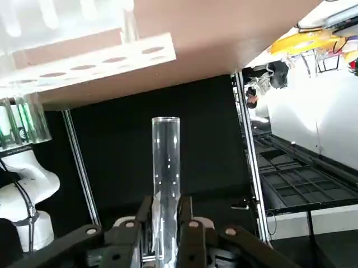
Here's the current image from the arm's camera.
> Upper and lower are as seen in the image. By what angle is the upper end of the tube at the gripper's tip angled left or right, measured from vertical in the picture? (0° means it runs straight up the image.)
1° right
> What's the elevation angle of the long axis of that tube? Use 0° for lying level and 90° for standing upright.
77°
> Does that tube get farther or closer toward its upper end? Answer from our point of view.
closer
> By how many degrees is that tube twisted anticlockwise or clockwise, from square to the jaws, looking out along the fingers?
1° clockwise
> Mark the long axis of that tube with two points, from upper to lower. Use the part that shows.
166,117 and 164,267
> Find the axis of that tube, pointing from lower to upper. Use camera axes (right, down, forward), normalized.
x=0.02, y=-1.00, z=-0.07
